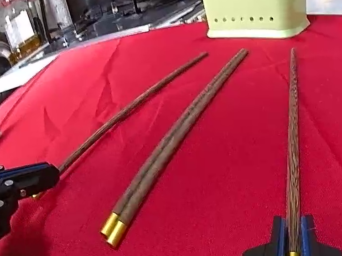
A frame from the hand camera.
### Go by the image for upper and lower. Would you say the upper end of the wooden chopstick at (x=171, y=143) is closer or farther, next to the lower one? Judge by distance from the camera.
Farther.

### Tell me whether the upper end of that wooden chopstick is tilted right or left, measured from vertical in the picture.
Right.

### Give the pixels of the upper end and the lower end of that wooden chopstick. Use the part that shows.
(x=245, y=48) and (x=108, y=244)

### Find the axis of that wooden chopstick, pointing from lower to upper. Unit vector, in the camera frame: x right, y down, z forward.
x=0.48, y=-0.62, z=0.62

